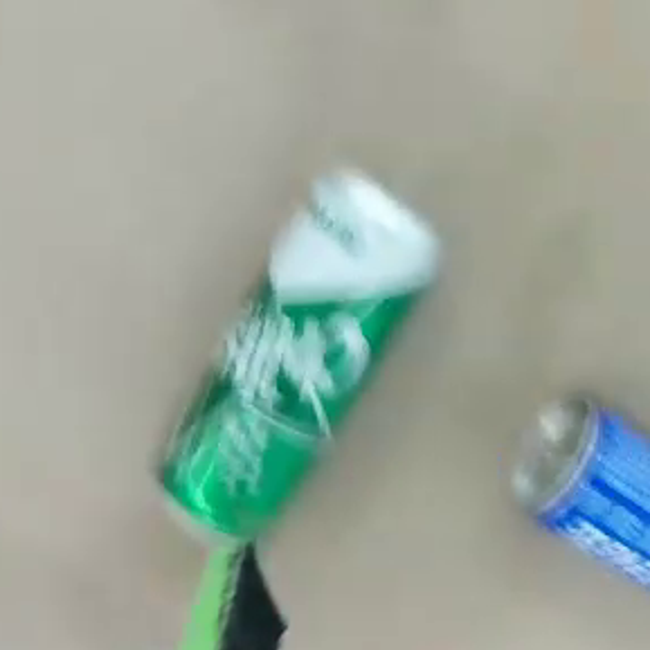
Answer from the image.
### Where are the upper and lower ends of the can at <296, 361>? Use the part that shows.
<395, 194> and <200, 529>

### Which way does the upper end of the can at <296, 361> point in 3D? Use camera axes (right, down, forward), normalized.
[0.50, -0.85, -0.19]

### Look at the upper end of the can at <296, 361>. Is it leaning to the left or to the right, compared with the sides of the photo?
right

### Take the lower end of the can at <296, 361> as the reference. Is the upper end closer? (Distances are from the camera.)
yes

